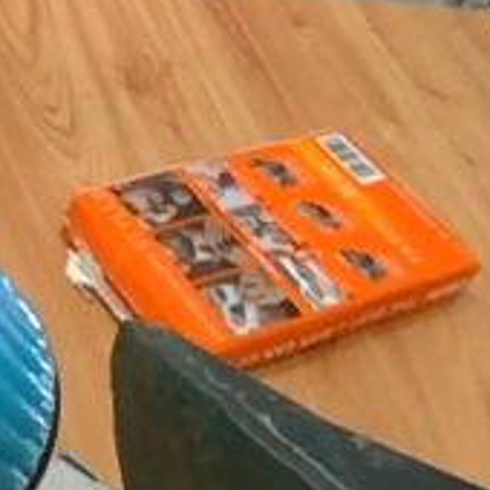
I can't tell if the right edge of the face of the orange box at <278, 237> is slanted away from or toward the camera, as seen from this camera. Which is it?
away from the camera
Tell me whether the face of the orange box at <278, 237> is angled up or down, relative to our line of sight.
up
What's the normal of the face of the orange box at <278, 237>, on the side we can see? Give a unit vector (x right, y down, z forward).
[0.39, -0.68, -0.62]
